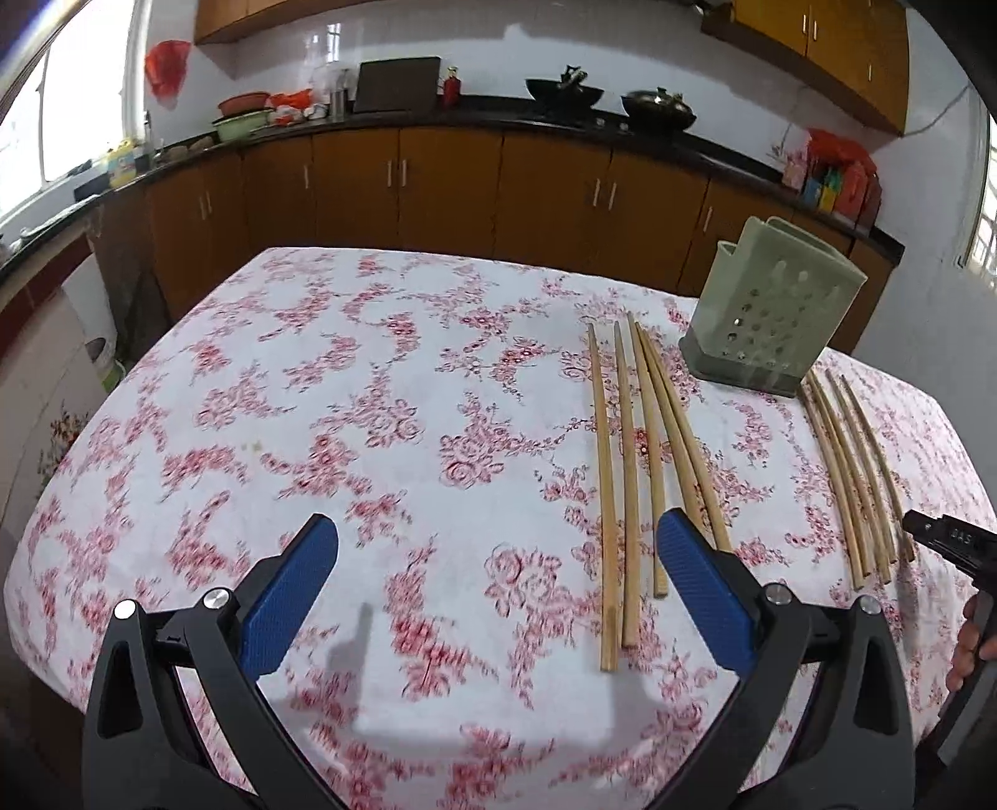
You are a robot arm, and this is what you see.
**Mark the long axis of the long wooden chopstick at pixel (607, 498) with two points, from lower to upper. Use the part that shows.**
(609, 671) and (590, 323)

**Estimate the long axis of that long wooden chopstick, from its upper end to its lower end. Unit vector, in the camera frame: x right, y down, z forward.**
(-0.12, 0.68, -0.72)

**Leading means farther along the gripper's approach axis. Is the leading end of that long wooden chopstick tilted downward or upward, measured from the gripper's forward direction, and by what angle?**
28° upward.

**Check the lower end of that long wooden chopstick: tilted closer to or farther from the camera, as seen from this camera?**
Closer to the camera.

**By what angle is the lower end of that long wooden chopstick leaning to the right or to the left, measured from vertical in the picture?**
3° to the right.

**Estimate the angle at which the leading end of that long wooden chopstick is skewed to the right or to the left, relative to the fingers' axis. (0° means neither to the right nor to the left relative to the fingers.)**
8° to the right.

